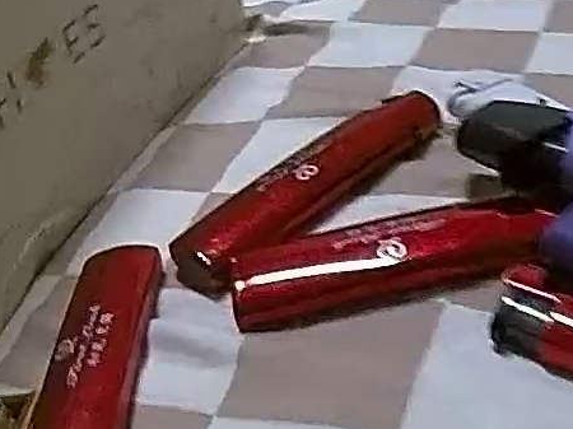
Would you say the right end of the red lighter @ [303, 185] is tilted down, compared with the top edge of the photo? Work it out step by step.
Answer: Ends: right [437, 104]; left [177, 275]
Result: nope
